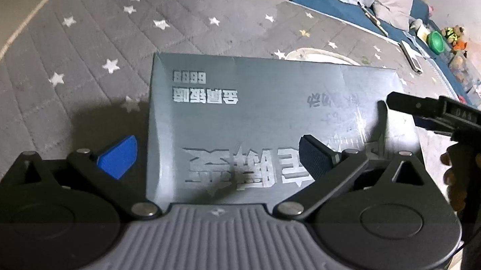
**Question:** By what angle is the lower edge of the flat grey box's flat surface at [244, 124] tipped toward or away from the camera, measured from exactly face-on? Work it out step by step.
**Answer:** Normal (right, down, forward): x=0.22, y=-0.28, z=-0.94
Result: 19° toward.

